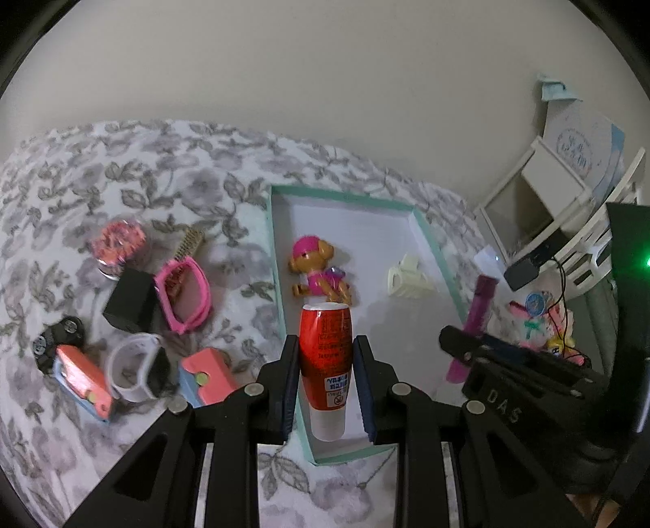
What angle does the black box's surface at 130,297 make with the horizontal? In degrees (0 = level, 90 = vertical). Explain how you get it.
Normal (right, down, forward): [0.35, -0.61, -0.71]
Up: [0.33, -0.55, -0.77]
Result: 5°.
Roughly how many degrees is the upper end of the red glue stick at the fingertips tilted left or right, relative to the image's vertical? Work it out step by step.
Ends: upper 326,302; lower 326,441
Result: 0°.
